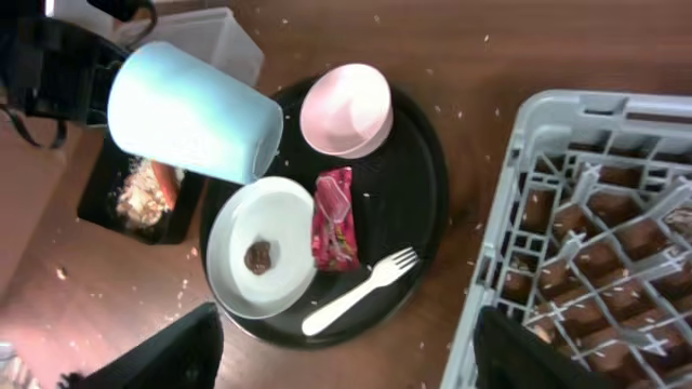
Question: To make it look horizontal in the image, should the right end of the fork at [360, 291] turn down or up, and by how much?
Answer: Turn it 35 deg down

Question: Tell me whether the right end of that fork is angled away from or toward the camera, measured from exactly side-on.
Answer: Toward the camera

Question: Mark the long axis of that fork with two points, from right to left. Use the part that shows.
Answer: [415, 252] and [303, 332]

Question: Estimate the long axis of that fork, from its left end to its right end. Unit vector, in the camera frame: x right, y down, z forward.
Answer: x=0.76, y=-0.61, z=-0.21

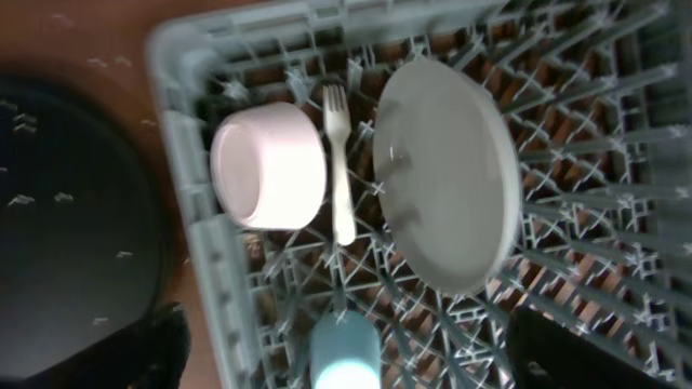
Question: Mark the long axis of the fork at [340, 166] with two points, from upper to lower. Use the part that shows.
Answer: [334, 85] and [345, 244]

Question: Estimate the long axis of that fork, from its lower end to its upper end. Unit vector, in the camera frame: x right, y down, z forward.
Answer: x=-0.07, y=-1.00, z=-0.02

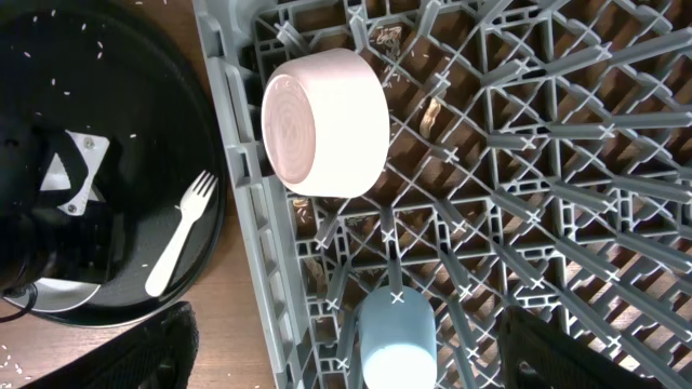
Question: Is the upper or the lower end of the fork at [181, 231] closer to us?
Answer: The upper end

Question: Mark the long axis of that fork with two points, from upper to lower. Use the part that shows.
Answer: [209, 173] and [151, 296]

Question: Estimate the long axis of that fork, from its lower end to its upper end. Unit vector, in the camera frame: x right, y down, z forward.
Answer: x=0.50, y=-0.84, z=-0.23

